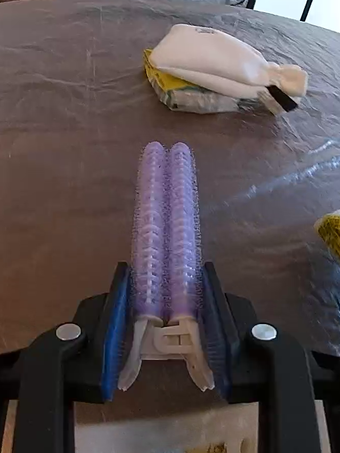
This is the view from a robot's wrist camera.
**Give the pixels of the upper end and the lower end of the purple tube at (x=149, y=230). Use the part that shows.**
(x=152, y=141) and (x=147, y=318)

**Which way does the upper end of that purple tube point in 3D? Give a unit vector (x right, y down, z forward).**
[-0.02, -0.83, 0.55]

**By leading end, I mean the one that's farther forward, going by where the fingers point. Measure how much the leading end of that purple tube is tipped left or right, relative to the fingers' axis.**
0 degrees

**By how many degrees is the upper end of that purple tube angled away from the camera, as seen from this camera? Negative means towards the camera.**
36

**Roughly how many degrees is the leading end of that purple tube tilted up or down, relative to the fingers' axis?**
37 degrees up

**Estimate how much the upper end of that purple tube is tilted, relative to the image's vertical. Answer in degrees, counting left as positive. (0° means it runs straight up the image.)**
-1

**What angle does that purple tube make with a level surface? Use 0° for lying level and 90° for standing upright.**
2 degrees

